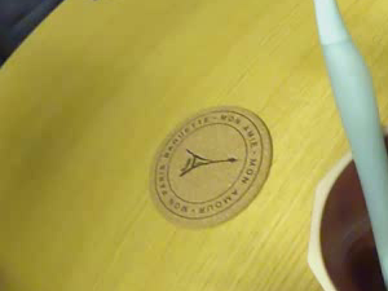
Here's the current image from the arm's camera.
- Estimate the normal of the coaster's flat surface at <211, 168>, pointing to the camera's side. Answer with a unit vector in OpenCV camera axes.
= x=-0.53, y=-0.48, z=-0.70
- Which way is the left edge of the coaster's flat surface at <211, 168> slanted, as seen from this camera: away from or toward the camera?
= away from the camera
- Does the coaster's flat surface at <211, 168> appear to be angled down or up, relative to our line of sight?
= up
